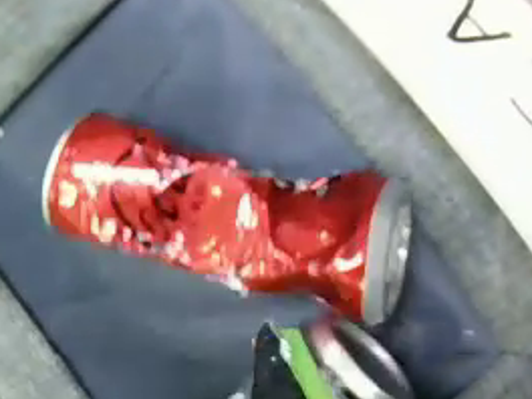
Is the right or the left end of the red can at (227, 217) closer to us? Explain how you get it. Ends: right (405, 272); left (48, 164)
Axis, left to right (right, down, forward): (0.95, 0.27, -0.17)
Result: Right
